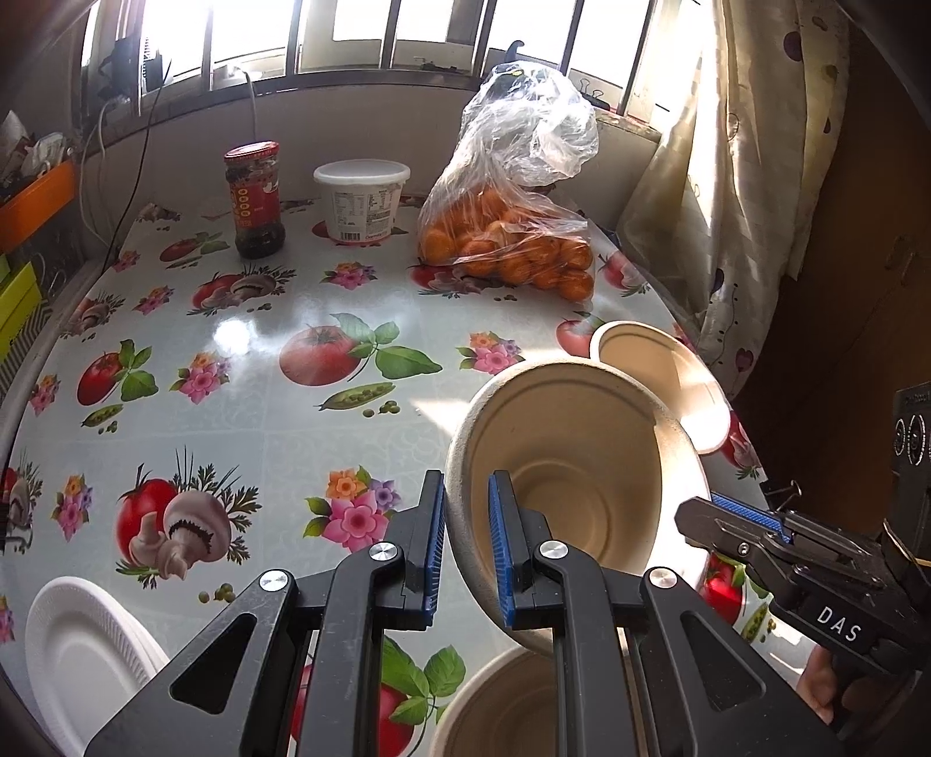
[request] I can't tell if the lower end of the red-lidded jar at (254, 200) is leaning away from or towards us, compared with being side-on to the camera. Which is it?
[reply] away from us
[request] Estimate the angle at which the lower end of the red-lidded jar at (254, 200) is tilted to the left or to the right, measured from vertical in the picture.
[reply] to the right by 6 degrees
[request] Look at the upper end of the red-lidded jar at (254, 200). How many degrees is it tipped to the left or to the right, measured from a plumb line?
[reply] to the right by 1 degree
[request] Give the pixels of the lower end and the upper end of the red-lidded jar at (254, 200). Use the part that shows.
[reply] (262, 257) and (250, 143)
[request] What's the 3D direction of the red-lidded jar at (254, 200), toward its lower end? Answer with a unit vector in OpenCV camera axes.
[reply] [-0.17, 0.68, 0.72]
